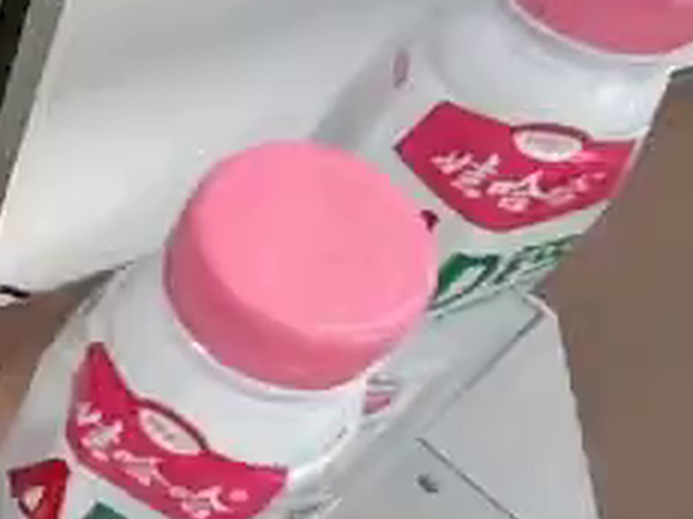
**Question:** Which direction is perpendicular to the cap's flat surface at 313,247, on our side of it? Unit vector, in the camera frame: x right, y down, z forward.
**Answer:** [0.40, -0.47, -0.79]

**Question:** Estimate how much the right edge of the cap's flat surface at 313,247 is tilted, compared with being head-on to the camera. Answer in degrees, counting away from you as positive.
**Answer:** 25

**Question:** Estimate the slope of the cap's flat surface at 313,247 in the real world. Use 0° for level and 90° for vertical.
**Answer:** 4 degrees

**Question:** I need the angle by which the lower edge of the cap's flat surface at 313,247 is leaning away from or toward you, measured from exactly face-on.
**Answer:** toward by 31 degrees

